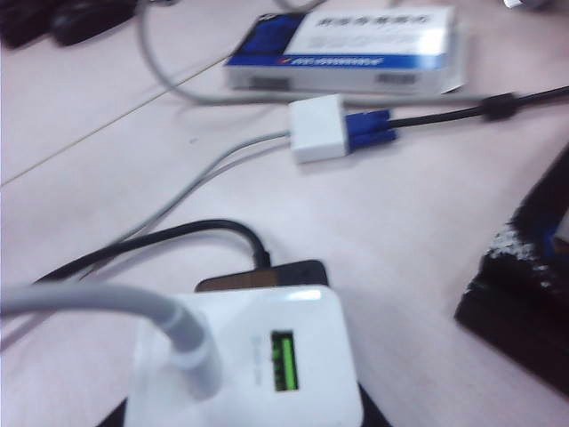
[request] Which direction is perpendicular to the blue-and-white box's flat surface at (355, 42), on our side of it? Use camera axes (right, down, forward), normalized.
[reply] x=-0.20, y=-0.61, z=-0.77
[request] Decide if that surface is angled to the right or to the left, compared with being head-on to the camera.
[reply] Left
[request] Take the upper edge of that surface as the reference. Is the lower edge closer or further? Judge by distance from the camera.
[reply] Closer
